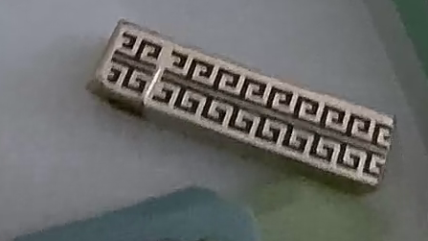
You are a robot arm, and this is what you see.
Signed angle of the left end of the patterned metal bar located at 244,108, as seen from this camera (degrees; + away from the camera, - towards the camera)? 1
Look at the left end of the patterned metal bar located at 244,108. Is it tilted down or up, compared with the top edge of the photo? up
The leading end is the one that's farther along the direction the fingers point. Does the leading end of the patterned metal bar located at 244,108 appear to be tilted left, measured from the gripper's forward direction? yes
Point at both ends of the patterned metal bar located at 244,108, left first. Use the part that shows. 100,56 and 388,154
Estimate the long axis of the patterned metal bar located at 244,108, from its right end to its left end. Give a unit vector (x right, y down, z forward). x=-0.94, y=-0.33, z=0.06
